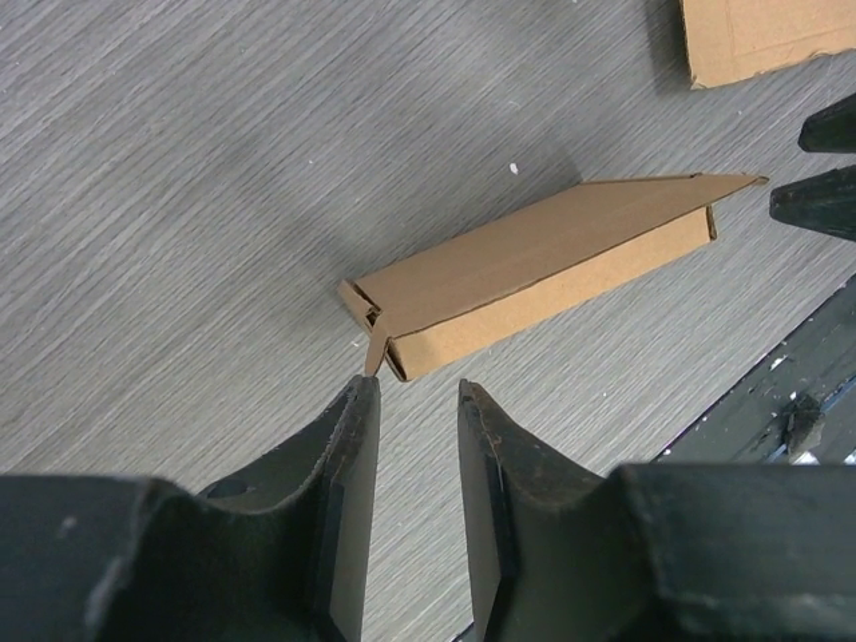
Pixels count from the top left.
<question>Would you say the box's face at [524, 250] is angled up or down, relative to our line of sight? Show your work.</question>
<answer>Normal (right, down, forward): (-0.34, -0.88, -0.33)
Result: up</answer>
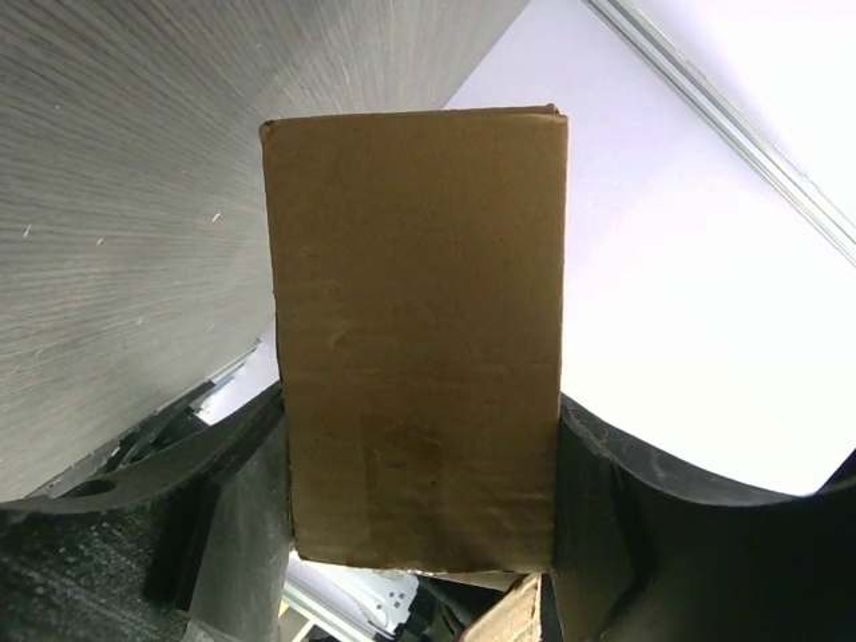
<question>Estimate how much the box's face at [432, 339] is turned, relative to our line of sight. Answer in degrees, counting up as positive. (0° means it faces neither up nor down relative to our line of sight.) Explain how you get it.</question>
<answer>Normal (right, down, forward): (-0.07, 0.24, -0.97)
Result: -16</answer>
